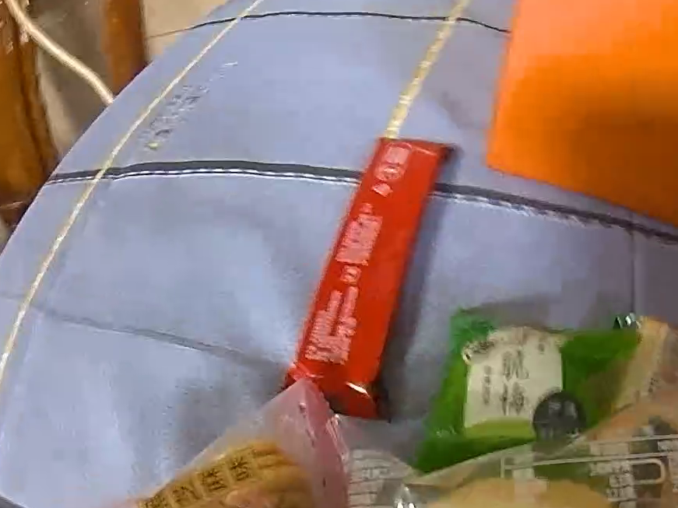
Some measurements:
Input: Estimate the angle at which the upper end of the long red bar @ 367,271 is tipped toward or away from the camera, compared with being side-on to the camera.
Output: 37 degrees away
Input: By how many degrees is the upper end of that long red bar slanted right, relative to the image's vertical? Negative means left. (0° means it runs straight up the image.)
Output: 18
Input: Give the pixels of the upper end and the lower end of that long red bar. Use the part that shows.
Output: 417,135 and 328,411
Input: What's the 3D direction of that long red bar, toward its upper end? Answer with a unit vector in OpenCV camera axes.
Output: (0.27, -0.78, 0.56)
